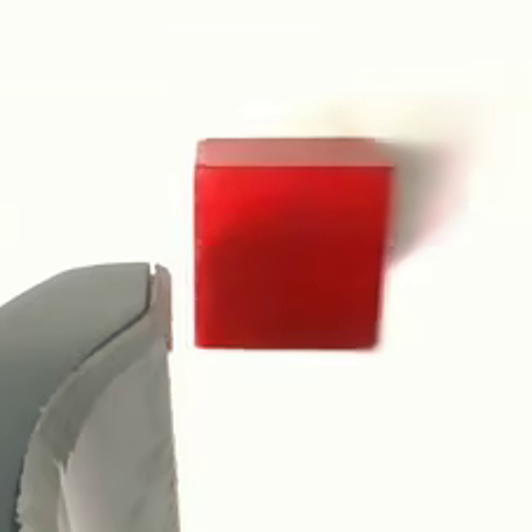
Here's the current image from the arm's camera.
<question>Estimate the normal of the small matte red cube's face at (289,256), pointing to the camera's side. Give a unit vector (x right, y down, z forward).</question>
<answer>[0.04, 0.26, -0.97]</answer>
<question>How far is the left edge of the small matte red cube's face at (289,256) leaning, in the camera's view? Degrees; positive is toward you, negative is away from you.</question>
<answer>4</answer>
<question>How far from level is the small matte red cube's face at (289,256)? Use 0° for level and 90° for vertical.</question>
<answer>1°</answer>
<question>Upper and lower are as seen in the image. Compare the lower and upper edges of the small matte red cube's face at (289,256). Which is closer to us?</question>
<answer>upper</answer>
